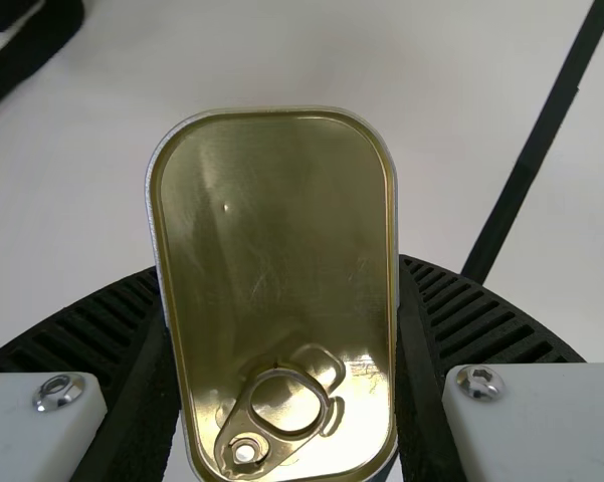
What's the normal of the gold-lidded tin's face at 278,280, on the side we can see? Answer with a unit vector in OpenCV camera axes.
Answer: x=0.04, y=0.10, z=-0.99
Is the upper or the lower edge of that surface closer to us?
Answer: the upper edge
